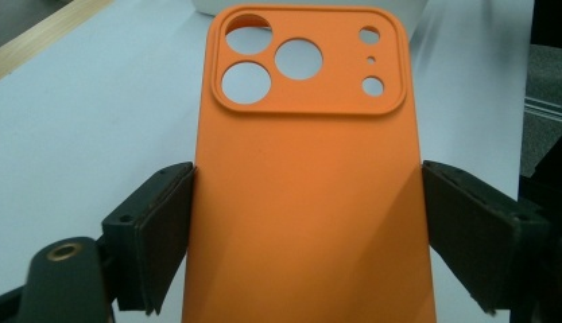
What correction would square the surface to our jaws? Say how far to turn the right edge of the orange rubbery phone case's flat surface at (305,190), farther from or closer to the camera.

0 degrees

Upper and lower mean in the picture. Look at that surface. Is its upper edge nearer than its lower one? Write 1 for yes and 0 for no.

0

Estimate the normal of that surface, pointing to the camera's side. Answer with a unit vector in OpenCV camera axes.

[0.01, -0.25, -0.97]

